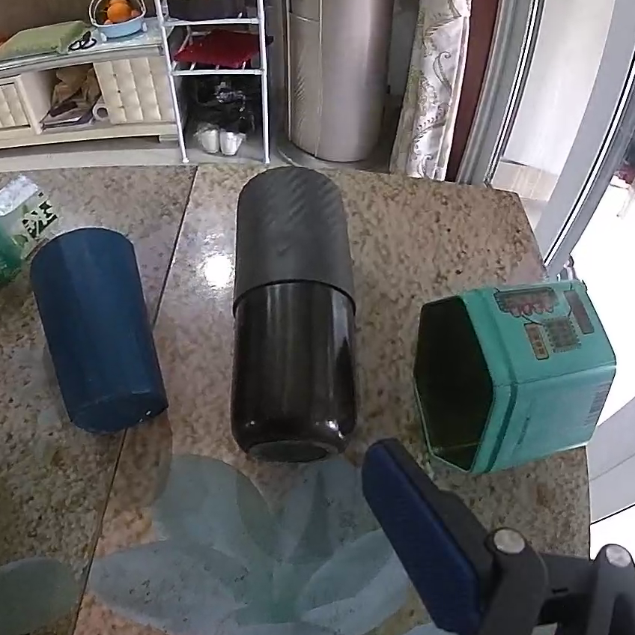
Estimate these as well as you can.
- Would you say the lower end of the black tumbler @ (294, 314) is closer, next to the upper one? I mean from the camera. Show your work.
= Ends: lower (292, 461); upper (287, 167)
Axis, upper to lower (right, down, forward): x=0.04, y=0.90, z=-0.43
Result: Yep
